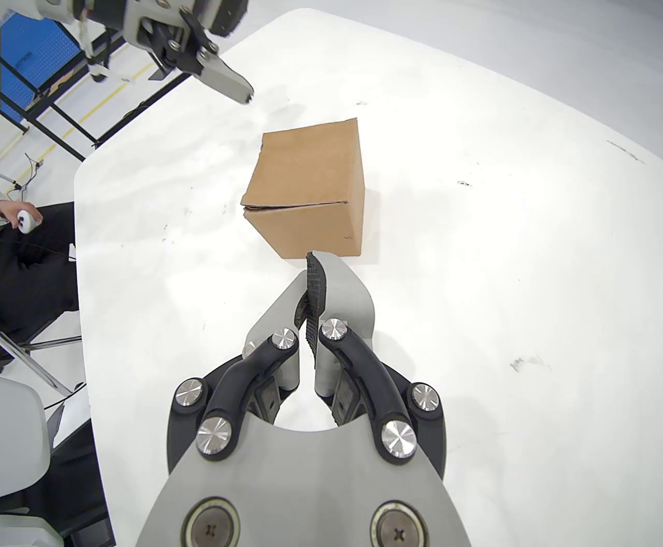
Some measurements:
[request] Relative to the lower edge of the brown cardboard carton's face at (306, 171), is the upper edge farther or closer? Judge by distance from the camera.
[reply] farther
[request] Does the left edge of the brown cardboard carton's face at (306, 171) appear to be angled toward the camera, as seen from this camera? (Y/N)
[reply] N
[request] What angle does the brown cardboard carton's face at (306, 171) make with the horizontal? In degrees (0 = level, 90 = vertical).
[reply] 3 degrees
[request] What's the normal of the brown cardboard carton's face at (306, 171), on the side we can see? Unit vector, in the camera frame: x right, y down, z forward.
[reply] [-0.19, -0.39, -0.90]
